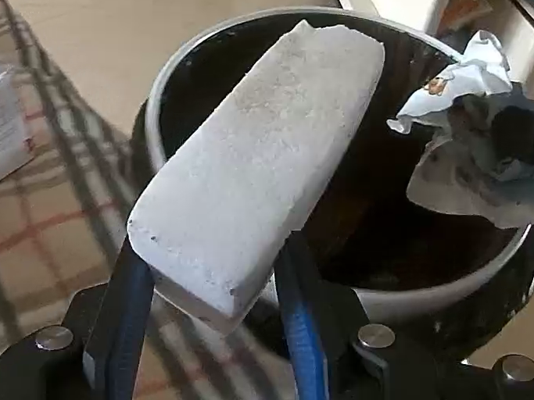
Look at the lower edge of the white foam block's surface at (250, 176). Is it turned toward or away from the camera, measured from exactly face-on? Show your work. Normal (right, down, forward): x=0.22, y=-0.52, z=-0.82
Result: toward
